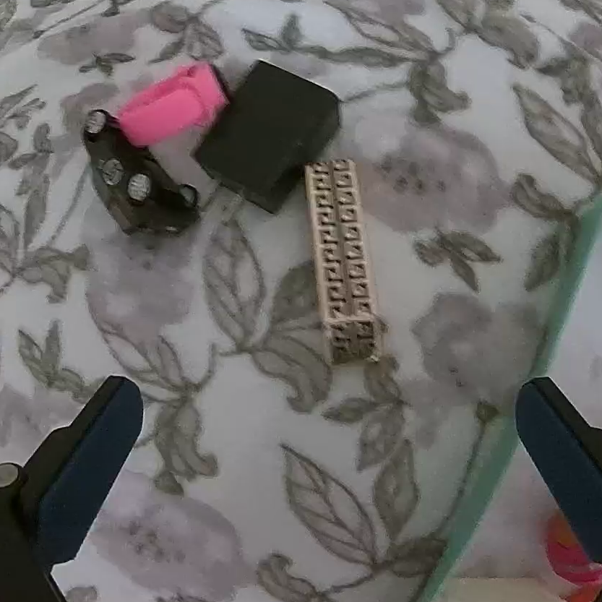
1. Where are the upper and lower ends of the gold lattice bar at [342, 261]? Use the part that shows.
[330, 160] and [354, 362]
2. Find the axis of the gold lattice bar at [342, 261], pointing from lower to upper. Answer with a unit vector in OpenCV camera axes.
x=-0.10, y=-0.98, z=0.17
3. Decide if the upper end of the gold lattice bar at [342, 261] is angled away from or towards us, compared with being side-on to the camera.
away
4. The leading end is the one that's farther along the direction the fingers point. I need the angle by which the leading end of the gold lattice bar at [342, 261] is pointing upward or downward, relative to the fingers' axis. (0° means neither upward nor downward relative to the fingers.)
59 degrees up
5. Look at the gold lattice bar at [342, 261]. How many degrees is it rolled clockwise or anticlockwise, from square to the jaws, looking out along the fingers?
7 degrees anticlockwise
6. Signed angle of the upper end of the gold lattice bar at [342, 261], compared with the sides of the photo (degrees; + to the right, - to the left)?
-7
